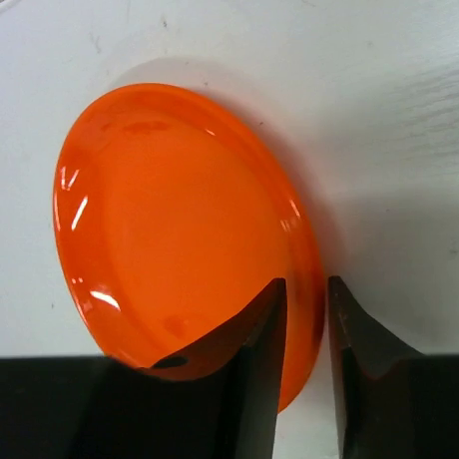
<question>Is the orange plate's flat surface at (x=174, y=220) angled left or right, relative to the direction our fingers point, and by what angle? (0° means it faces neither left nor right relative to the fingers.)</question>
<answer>Left by 29°.</answer>
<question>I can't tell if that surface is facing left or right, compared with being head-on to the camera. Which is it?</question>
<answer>Left.</answer>
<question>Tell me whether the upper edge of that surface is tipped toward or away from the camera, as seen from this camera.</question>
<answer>Toward the camera.</answer>
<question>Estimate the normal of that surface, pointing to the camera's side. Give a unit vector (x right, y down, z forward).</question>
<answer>(-0.61, 0.27, -0.74)</answer>
